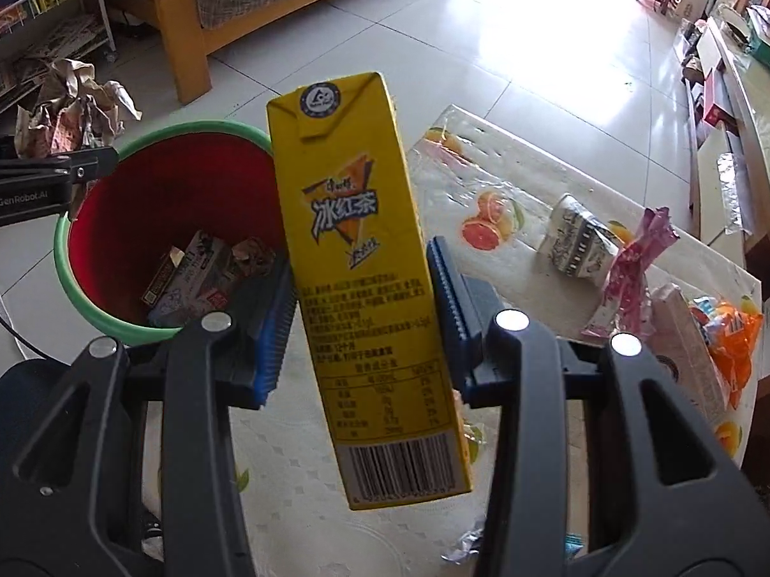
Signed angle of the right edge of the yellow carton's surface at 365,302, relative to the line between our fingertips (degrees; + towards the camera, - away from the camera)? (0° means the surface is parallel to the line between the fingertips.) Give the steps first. Normal (right, down, forward): (-0.09, 0.04, -1.00)
Line between the fingertips: (1.00, -0.01, 0.06)
Result: 9
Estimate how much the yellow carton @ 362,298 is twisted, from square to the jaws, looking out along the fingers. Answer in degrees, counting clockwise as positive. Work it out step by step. Ends: upper 320,82; lower 411,506
Axis, lower to upper (right, down, forward): (-0.21, -0.98, -0.01)
Fingers: (-0.05, -0.58, 0.81)
Result: -14
